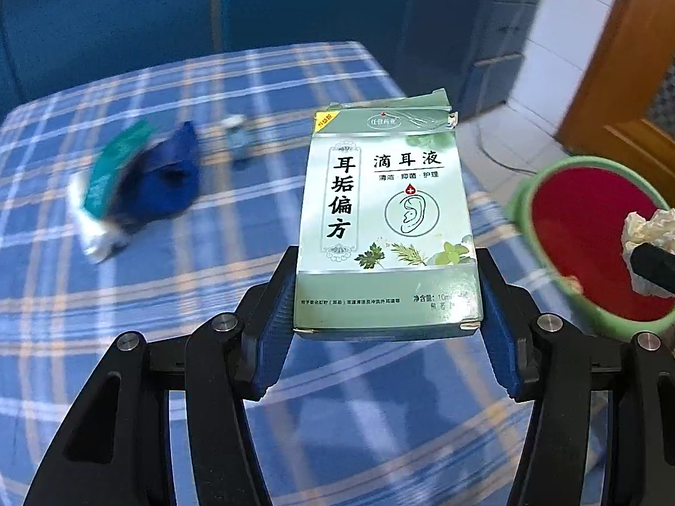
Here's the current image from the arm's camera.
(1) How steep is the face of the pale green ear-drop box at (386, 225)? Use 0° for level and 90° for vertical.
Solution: 16 degrees
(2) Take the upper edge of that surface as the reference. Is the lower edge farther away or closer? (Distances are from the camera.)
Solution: closer
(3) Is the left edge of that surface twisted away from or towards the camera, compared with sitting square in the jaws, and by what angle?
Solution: 4 degrees away
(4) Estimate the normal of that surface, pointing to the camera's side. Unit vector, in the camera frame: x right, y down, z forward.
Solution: x=-0.18, y=-0.36, z=-0.91
